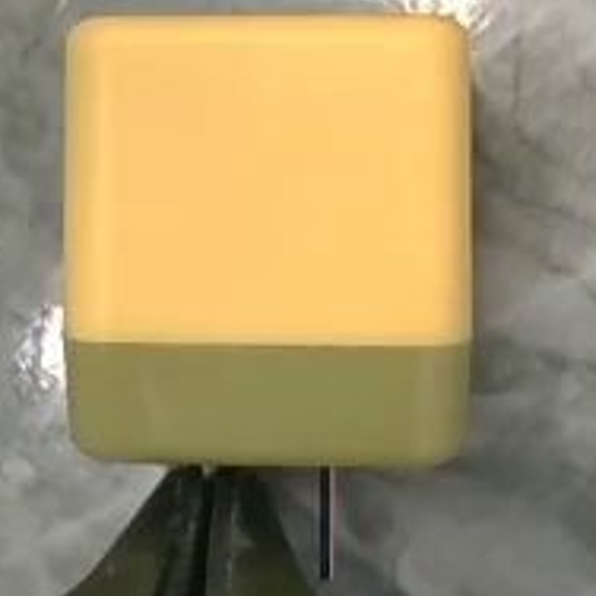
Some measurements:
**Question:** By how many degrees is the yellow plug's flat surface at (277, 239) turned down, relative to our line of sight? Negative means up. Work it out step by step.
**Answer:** Normal (right, down, forward): x=-0.03, y=0.06, z=-1.00
Result: 1

